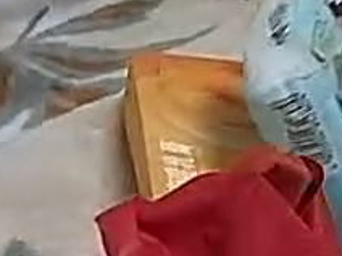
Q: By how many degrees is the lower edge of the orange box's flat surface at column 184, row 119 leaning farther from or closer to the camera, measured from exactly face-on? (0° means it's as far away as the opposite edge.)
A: closer to the camera by 61 degrees
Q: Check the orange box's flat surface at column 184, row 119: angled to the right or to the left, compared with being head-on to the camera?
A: to the right
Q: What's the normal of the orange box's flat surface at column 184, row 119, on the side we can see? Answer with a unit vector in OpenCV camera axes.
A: [0.16, -0.86, -0.48]
